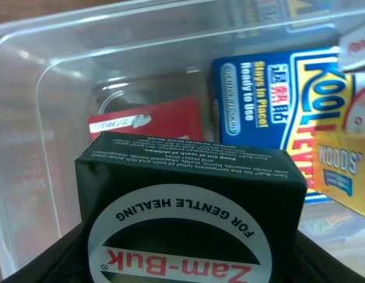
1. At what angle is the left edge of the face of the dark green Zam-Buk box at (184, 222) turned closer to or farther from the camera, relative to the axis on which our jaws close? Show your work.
Normal (right, down, forward): (-0.03, 0.29, -0.96)
Line between the fingertips: (1.00, 0.01, 0.03)
Result: Farther by 3 degrees.
